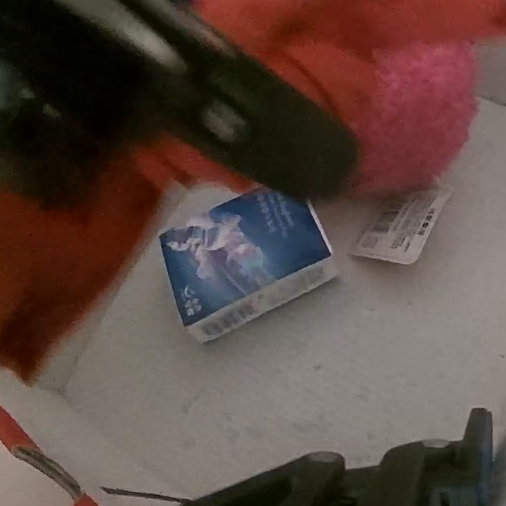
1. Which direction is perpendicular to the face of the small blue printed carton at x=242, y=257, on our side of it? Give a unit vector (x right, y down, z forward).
[-0.21, -0.41, -0.89]
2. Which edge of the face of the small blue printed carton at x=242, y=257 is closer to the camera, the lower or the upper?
lower
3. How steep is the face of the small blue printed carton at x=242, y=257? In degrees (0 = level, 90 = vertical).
6°
